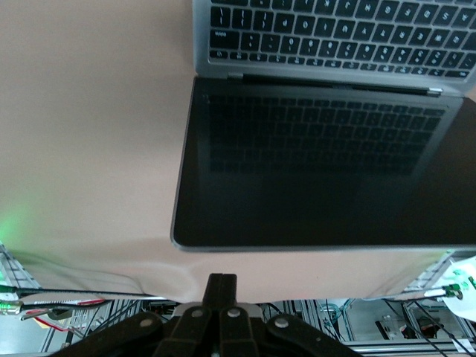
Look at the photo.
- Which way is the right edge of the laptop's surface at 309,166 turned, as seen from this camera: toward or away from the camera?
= Away from the camera
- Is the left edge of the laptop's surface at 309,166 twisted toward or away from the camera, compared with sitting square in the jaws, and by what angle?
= 7° toward the camera
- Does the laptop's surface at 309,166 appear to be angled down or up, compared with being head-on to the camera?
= Up
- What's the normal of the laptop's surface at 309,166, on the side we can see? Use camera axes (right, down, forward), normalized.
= [0.10, -0.67, -0.73]
